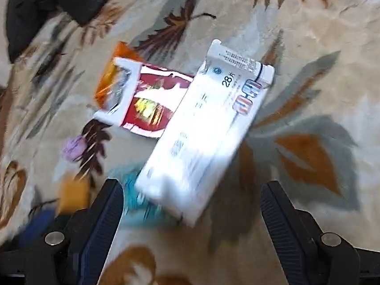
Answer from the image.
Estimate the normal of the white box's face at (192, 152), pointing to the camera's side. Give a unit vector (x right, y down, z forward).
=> [0.01, 0.09, -1.00]
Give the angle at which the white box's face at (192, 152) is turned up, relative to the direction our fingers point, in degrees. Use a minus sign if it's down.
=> 16
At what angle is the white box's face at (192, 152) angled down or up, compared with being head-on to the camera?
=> Down by 7°.
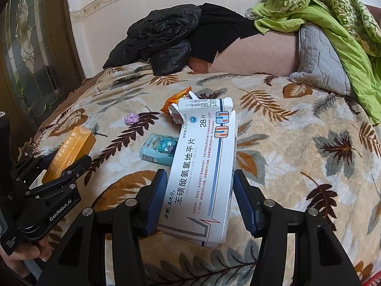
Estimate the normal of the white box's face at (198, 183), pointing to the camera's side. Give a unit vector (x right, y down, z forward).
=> [-0.30, -0.48, -0.83]
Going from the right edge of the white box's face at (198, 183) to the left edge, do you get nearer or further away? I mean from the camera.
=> Further away.
